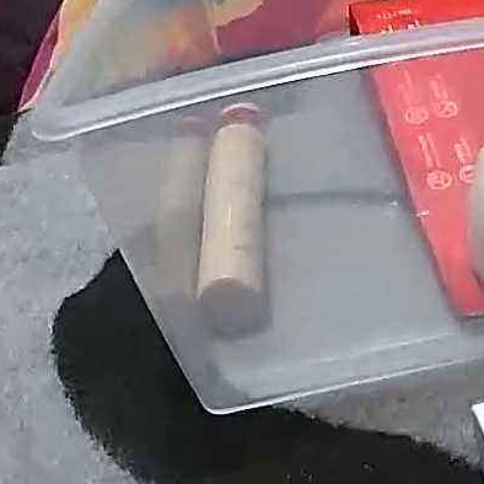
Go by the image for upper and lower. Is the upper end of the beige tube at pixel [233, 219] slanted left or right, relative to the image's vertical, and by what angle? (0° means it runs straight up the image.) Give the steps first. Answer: Ends: upper [241, 104]; lower [229, 334]
Result: 3 deg right
